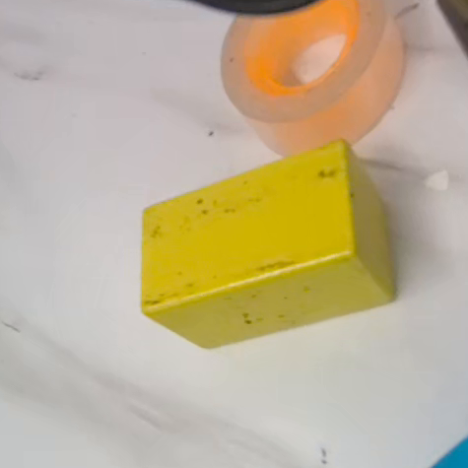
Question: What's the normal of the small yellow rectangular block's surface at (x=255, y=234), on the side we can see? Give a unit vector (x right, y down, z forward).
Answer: (-0.50, -0.40, -0.77)

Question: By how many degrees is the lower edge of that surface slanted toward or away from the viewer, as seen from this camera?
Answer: 27° toward

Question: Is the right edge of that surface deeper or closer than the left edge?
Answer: closer

